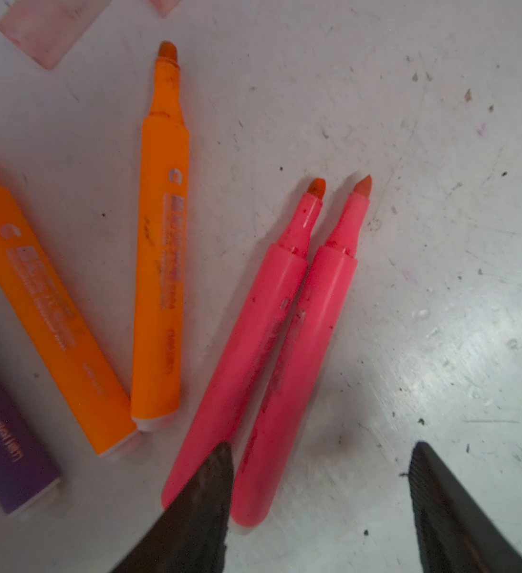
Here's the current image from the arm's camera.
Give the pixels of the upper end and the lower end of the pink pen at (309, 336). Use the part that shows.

(366, 175) and (241, 526)

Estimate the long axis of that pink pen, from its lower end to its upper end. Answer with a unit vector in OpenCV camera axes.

[0.36, -0.93, -0.03]

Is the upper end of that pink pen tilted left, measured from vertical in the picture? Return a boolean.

False

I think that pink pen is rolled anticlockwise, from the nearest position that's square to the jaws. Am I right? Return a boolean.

False

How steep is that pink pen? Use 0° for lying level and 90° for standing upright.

5°.

